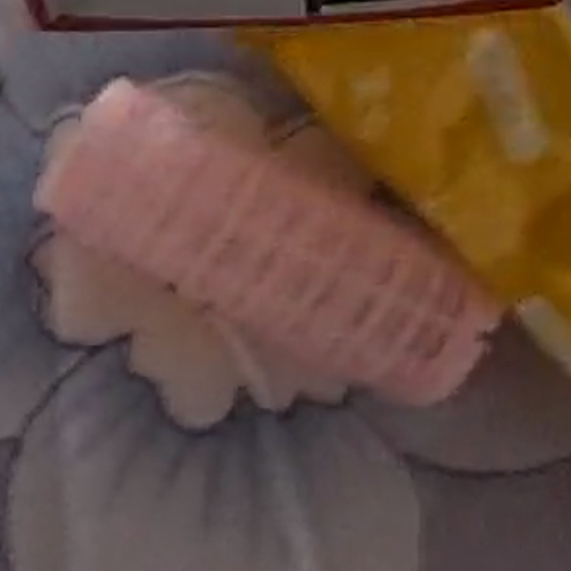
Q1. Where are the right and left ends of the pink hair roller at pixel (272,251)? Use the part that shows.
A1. (480,358) and (72,126)

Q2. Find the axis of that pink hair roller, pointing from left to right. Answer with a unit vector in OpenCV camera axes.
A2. x=0.84, y=0.53, z=0.12

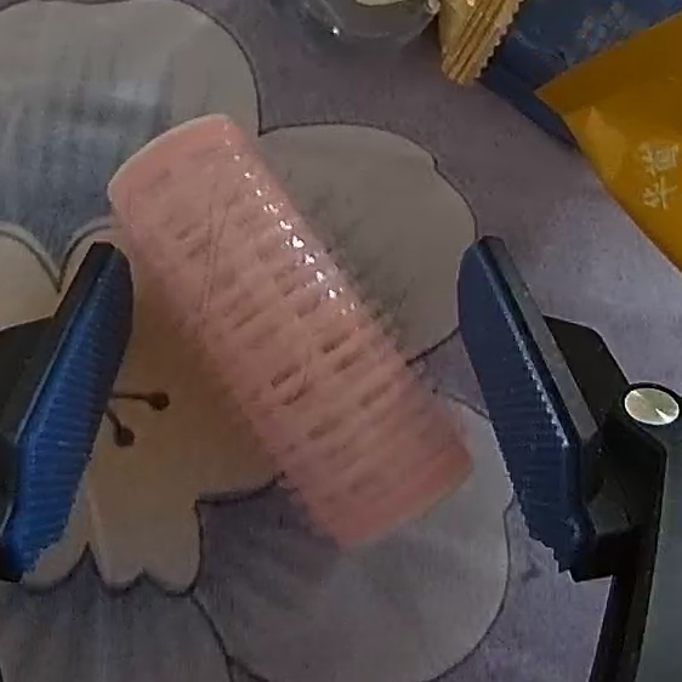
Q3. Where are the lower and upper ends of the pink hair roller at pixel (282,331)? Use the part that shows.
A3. (408,521) and (162,134)

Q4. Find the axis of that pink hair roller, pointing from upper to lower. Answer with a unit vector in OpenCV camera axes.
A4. x=0.54, y=0.84, z=0.07

